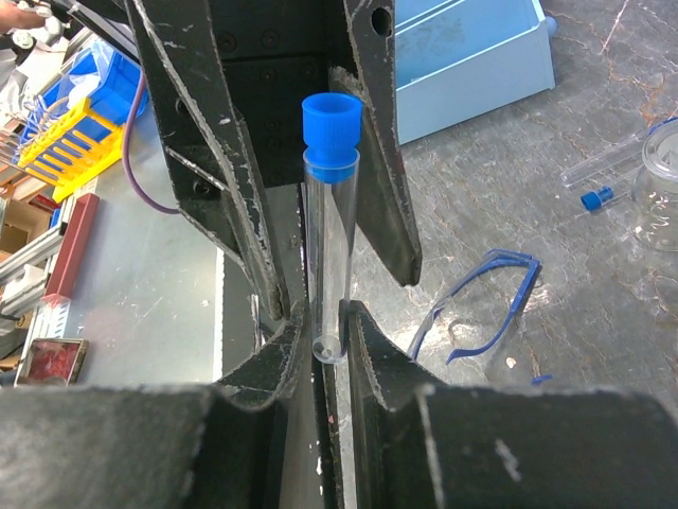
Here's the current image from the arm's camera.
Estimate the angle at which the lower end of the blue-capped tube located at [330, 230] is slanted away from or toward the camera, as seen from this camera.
Away by 42°.

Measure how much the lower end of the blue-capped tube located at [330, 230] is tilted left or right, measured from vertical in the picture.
Left by 1°.

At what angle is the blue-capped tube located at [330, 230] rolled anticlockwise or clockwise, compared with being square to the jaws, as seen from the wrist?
Clockwise by 2°.

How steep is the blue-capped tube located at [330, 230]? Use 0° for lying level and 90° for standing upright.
50°.

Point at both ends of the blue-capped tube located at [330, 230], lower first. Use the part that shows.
[327, 363] and [333, 93]

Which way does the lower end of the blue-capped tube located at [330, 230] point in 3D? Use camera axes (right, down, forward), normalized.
[-0.03, 0.76, 0.65]

